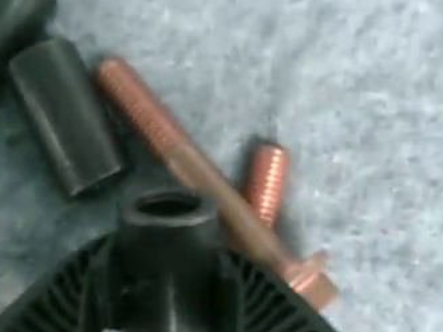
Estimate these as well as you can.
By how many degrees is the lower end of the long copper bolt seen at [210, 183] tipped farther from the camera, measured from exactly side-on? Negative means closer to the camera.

-7

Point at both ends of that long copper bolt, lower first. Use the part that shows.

[322, 309] and [101, 62]

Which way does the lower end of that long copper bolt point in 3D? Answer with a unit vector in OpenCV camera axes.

[0.67, 0.74, -0.12]

